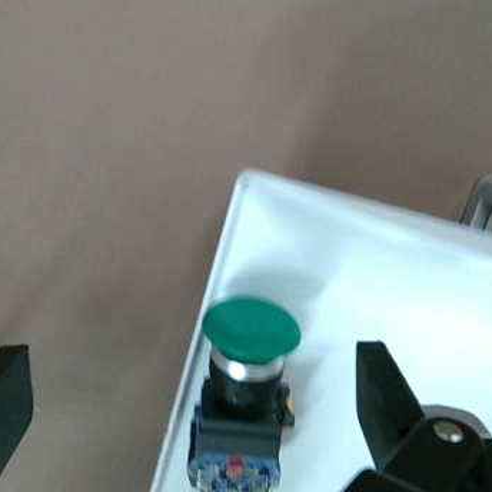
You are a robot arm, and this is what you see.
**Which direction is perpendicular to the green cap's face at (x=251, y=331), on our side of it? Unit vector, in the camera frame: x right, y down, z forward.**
(0.10, -0.73, -0.68)

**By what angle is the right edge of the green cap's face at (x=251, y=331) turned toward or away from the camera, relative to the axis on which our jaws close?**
away by 5°

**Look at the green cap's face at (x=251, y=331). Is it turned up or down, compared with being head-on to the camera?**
up

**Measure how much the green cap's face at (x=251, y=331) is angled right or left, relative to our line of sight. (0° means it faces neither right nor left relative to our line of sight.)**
right by 8°

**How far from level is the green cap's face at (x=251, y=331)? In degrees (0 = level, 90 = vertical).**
68°

